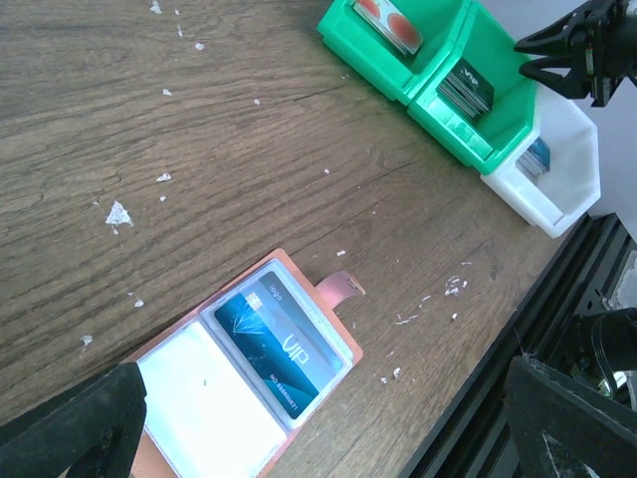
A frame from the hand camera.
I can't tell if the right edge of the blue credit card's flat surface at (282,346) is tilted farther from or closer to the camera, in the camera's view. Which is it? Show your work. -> Normal (right, down, forward): [0.48, -0.38, -0.79]
Result: farther
